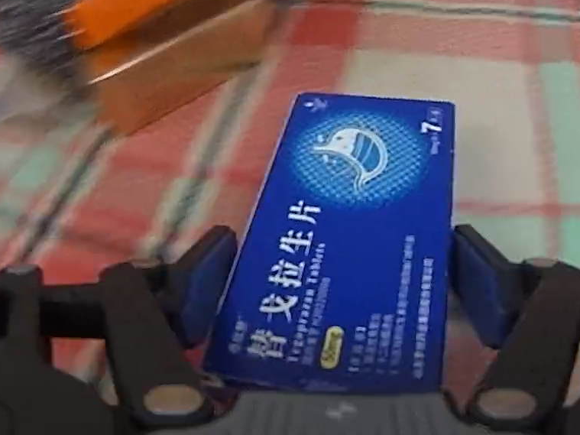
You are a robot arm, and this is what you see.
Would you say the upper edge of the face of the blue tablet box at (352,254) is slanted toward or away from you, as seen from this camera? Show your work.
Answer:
Normal (right, down, forward): (-0.10, -0.59, -0.80)
Result: Away from me.
